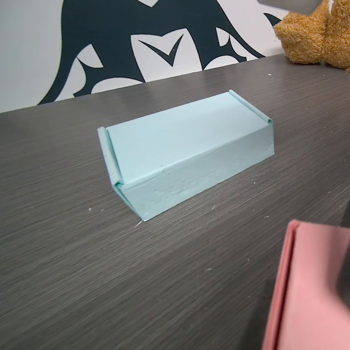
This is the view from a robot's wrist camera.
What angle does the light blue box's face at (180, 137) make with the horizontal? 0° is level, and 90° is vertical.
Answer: 0 degrees
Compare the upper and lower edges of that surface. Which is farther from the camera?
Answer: upper
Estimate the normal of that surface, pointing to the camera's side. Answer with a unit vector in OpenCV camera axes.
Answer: (-0.33, -0.72, -0.61)
